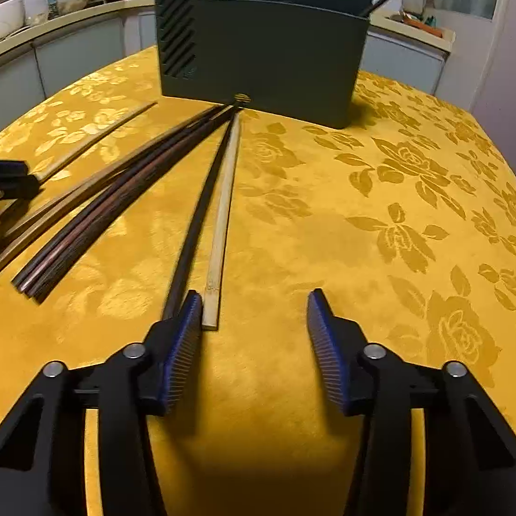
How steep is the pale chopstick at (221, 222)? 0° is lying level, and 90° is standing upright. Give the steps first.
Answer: Ends: lower (208, 330); upper (238, 114)
Axis, upper to lower (right, down, forward): x=-0.02, y=0.82, z=-0.58
Up: x=0.08, y=-0.58, z=-0.81
Result: 0°
